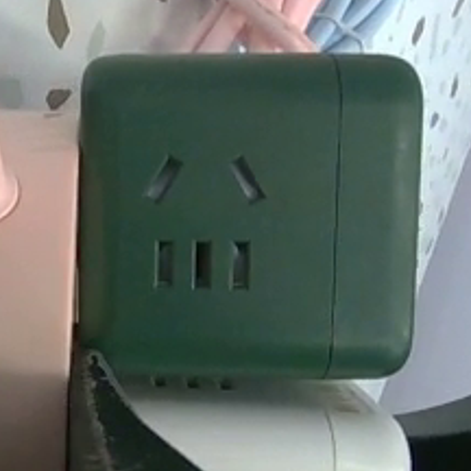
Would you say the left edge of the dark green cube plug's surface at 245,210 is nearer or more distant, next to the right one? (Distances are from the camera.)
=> Nearer.
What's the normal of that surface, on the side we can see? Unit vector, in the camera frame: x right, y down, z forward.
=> (0.16, 0.02, -0.99)
